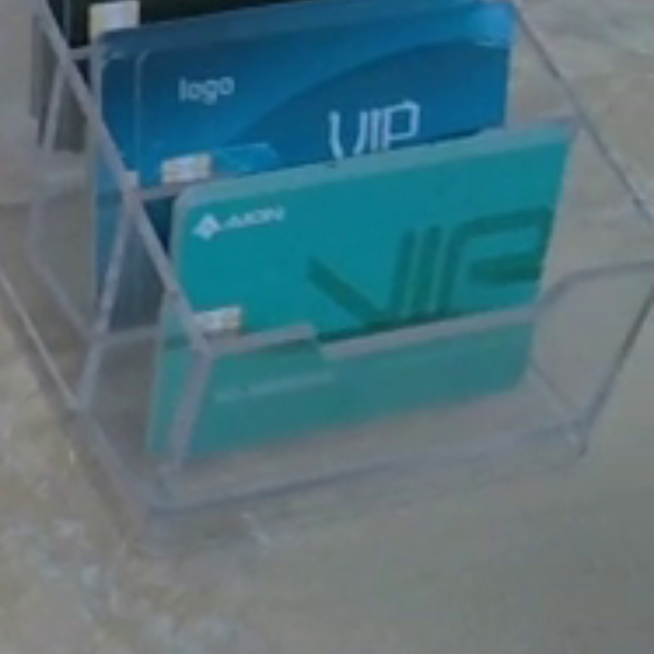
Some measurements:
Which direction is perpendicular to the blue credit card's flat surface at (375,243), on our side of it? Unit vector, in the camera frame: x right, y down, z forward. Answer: (0.63, 0.40, -0.67)
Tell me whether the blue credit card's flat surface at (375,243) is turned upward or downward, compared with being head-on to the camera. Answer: downward
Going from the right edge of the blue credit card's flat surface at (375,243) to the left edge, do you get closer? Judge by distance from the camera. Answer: yes
